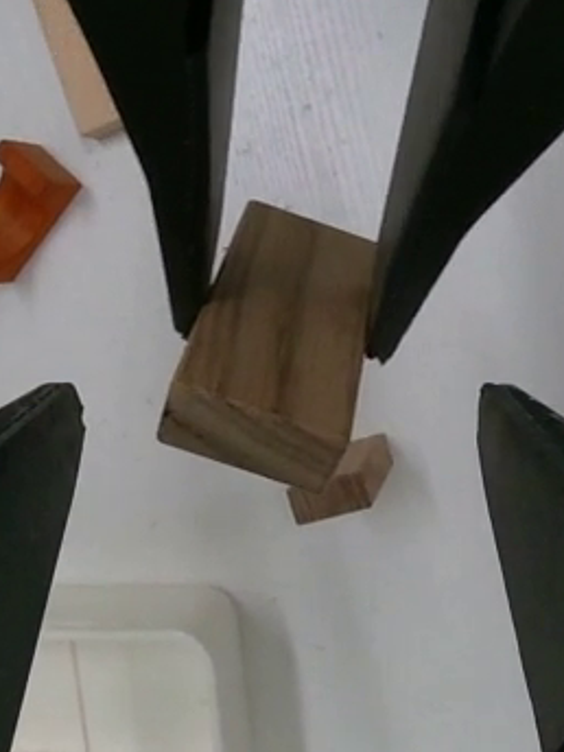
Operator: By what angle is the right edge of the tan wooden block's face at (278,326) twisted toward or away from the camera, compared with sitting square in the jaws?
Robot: away by 16°
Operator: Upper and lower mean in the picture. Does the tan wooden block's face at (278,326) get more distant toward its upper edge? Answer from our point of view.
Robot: yes
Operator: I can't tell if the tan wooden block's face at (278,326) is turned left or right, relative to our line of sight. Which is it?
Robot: right
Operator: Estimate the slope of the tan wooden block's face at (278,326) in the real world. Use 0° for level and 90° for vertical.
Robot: 61°
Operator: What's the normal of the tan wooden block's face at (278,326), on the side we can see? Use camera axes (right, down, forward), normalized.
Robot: x=0.24, y=-0.69, z=-0.69
